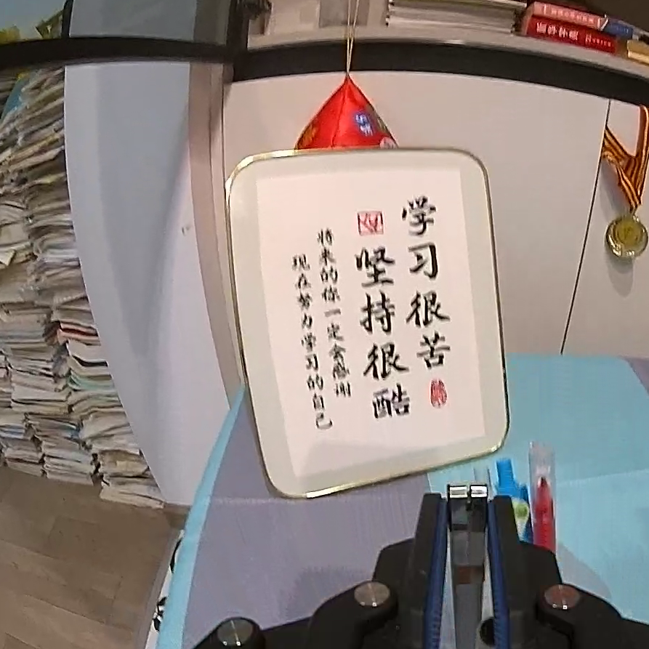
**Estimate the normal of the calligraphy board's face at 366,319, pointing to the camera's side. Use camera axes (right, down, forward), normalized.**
(0.11, 0.01, -0.99)

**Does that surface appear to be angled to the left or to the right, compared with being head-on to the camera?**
To the right.

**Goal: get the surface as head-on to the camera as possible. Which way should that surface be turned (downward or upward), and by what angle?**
0 degrees.

